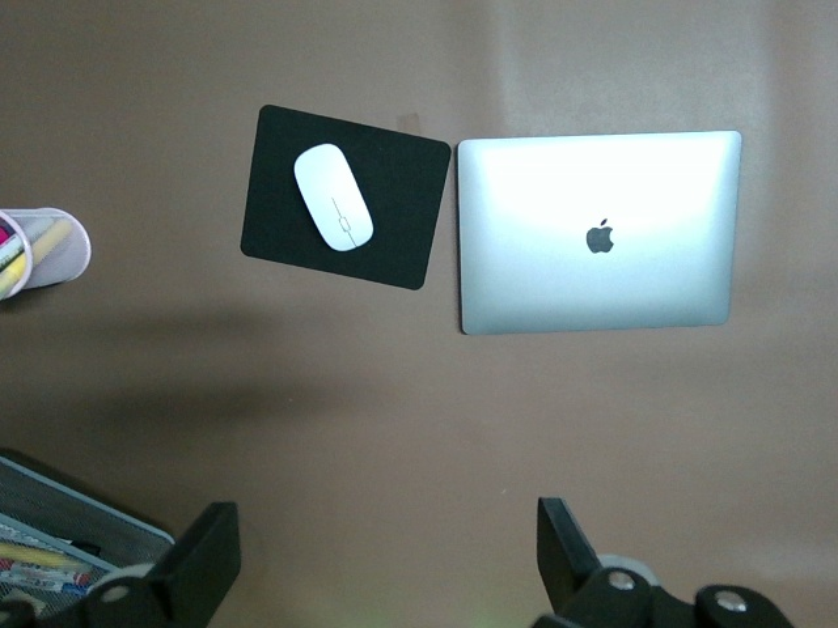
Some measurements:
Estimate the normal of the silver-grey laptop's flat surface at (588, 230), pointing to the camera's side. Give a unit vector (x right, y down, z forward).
x=0.00, y=0.18, z=-0.98

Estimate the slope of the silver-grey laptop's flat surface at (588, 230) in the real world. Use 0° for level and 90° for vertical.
1 degree.

